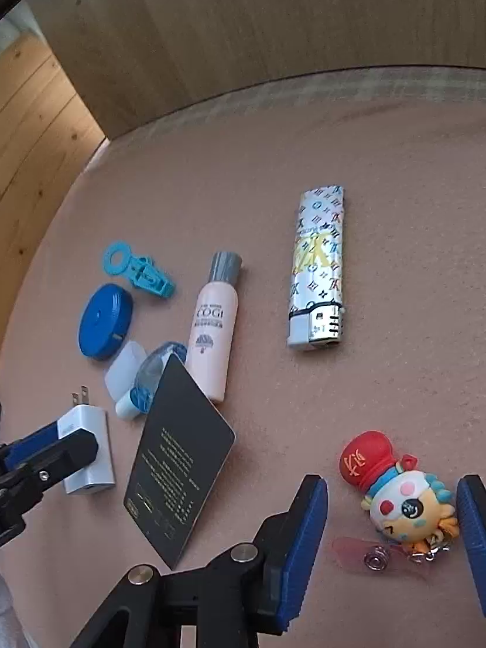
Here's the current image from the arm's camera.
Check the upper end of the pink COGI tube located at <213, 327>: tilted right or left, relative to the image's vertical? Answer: right
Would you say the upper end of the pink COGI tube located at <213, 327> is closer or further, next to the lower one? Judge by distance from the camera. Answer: further
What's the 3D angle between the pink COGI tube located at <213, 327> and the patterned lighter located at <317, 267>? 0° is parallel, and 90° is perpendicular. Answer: 4°
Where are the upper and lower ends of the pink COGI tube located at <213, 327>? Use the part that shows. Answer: <228, 251> and <203, 403>
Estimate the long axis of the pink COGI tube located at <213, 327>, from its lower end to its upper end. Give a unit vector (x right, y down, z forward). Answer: (0.13, -0.94, 0.32)
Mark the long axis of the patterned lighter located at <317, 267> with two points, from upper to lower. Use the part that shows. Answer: <323, 185> and <315, 350>
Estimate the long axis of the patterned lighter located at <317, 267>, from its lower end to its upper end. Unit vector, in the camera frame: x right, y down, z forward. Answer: (0.07, -0.93, 0.35)
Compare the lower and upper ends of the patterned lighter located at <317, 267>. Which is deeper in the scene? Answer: upper
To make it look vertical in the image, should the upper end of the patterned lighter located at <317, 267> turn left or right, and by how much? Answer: turn it 3° left
